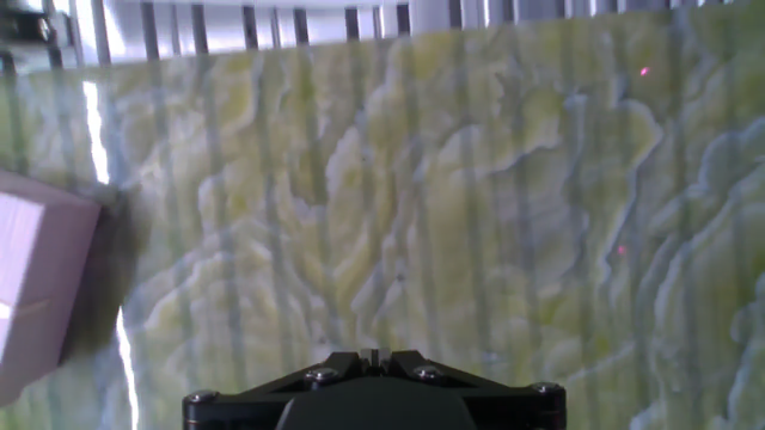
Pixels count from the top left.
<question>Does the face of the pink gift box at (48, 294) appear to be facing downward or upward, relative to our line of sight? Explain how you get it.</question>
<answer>Normal (right, down, forward): x=0.95, y=0.30, z=0.02
Result: downward</answer>
